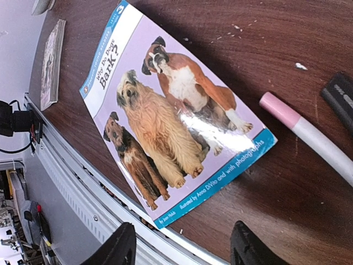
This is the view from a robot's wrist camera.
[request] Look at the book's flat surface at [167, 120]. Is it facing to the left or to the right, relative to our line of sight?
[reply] Left.
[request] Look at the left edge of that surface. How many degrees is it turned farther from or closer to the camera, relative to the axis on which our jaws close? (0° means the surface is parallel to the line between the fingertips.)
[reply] 38° farther.
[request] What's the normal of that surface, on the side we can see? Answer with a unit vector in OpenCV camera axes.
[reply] (-0.63, 0.13, -0.76)
